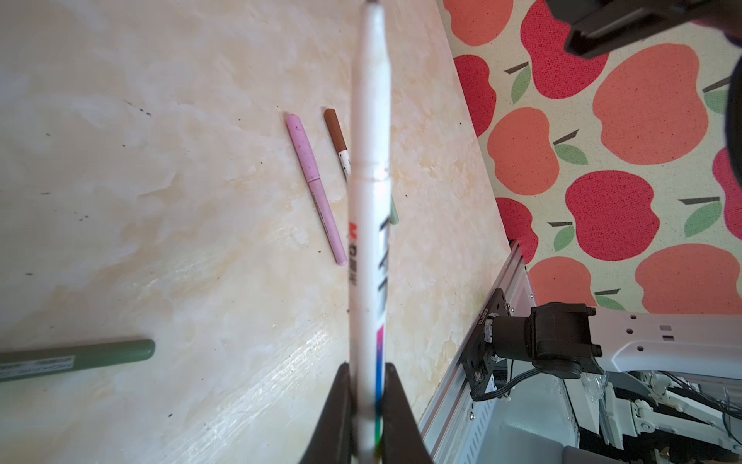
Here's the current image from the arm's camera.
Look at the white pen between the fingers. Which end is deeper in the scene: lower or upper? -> lower
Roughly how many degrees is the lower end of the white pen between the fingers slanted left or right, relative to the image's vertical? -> left by 1 degree
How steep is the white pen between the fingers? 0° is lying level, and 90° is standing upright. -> 22 degrees
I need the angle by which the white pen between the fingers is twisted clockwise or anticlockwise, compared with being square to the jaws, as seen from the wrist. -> clockwise by 1 degree
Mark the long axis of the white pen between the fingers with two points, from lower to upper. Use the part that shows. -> (364, 463) and (373, 1)
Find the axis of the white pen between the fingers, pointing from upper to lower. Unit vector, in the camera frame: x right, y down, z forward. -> (-0.02, 0.96, 0.28)
